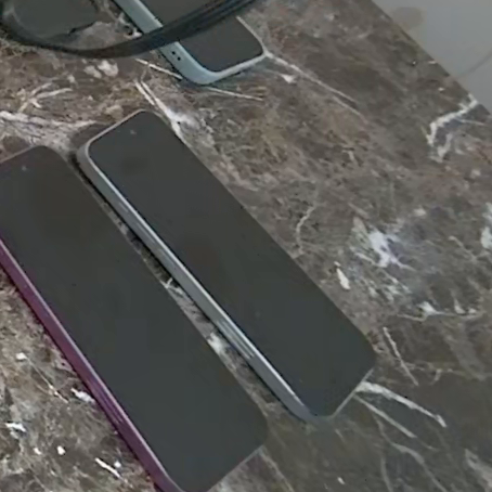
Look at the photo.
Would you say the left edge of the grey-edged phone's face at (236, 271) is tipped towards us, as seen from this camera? Yes.
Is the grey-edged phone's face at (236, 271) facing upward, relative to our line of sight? Yes.
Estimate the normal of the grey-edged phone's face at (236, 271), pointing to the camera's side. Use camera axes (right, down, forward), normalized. (0.73, -0.43, -0.53)
